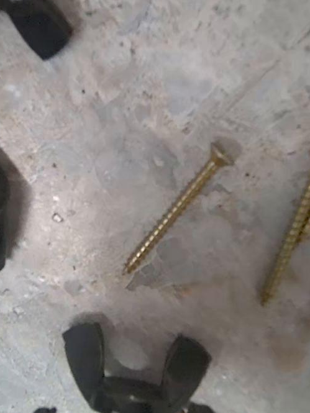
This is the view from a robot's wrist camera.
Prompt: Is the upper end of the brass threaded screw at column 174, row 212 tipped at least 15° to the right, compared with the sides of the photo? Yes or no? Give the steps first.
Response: Ends: upper column 224, row 151; lower column 124, row 273
Result: Yes.

